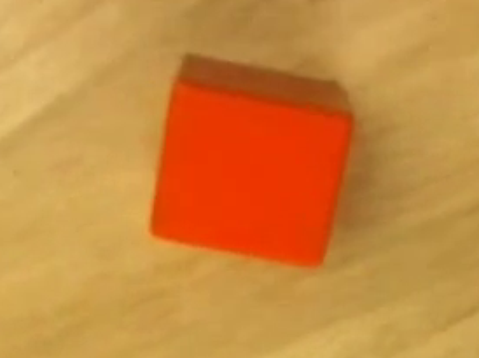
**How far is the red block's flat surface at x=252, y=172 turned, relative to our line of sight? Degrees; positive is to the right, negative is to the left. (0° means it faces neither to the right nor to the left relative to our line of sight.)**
-1

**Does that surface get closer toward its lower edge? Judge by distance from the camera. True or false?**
false

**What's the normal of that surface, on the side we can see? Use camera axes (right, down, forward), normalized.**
x=-0.02, y=0.20, z=-0.98

